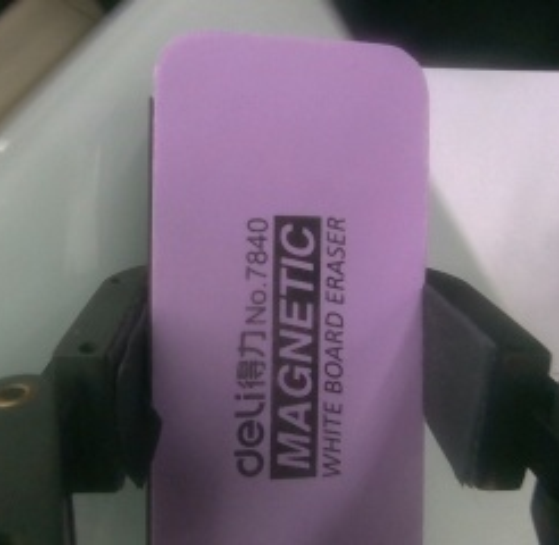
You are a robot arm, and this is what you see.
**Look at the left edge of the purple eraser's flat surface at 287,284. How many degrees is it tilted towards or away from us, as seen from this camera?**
11° towards

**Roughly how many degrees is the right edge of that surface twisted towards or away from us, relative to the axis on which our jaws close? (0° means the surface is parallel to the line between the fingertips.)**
4° away

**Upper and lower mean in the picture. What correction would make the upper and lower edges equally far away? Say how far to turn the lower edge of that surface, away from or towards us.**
turn it 1° away from us

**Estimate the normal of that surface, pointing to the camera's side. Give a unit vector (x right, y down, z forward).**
[0.17, -0.04, -0.98]

